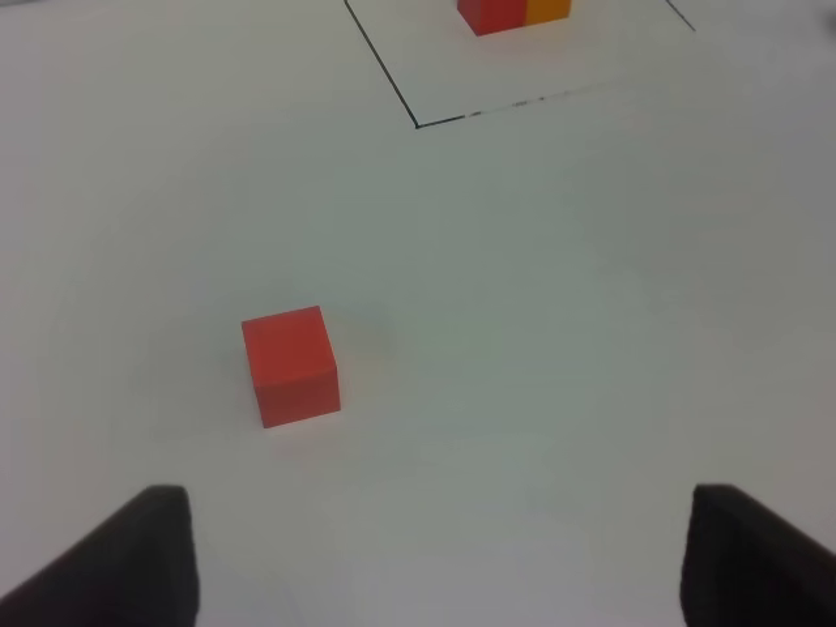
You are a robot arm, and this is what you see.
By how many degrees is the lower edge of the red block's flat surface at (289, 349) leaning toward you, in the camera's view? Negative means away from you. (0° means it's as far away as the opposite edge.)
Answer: 34
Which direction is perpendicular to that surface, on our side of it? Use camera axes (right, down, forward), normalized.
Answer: x=0.03, y=-0.59, z=-0.80
